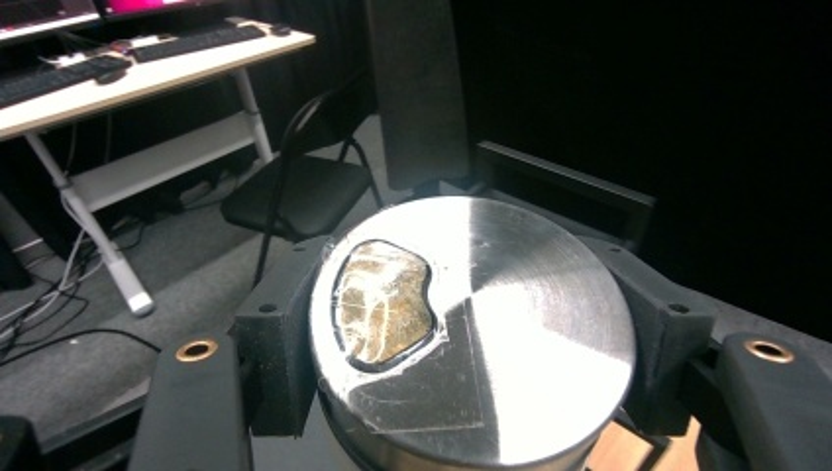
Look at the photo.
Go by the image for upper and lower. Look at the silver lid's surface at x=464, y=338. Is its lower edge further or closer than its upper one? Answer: Closer.
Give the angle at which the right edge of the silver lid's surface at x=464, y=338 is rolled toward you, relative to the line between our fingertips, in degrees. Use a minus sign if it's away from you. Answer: -1
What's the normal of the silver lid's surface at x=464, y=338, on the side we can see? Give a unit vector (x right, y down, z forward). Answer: x=0.01, y=-0.66, z=-0.76
